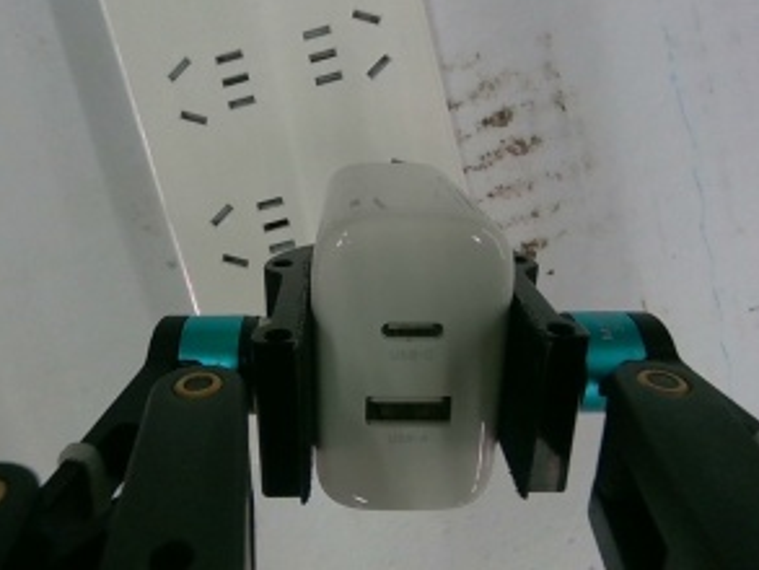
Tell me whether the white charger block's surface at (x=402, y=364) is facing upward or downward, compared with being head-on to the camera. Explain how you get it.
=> Normal (right, down, forward): (0.10, 0.32, -0.94)
Result: downward
